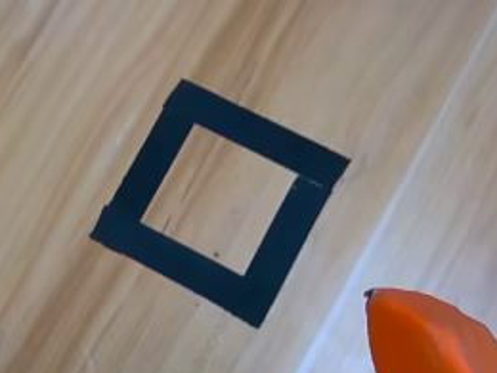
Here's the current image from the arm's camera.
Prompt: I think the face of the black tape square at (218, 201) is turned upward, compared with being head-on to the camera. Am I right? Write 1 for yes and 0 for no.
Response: 1

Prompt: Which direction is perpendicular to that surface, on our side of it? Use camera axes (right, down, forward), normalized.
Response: x=0.01, y=-0.29, z=-0.96

